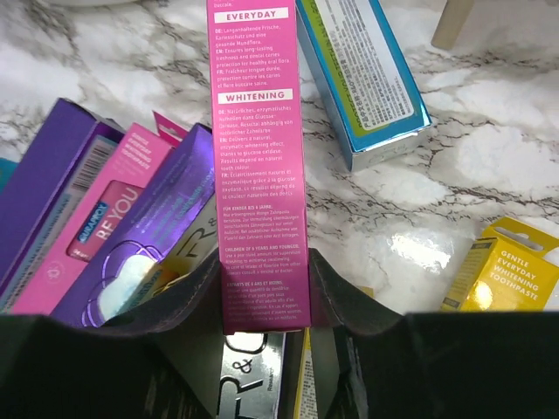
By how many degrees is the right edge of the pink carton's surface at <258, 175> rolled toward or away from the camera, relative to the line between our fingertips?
Toward by 2 deg

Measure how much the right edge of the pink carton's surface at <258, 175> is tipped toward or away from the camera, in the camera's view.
Toward by 6 deg

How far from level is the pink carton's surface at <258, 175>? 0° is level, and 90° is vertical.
11 deg

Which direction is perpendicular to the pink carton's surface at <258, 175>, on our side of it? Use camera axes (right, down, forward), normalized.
[-0.04, -0.02, -1.00]

